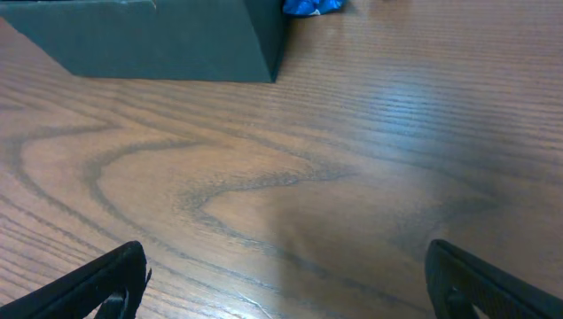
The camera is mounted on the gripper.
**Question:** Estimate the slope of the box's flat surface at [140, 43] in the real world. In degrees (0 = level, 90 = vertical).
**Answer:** 90°

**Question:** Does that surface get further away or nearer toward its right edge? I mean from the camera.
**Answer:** nearer

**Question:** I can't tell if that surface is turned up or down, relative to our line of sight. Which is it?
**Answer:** down

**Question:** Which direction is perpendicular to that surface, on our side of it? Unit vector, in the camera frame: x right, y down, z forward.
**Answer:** (-0.21, 0.90, -0.37)

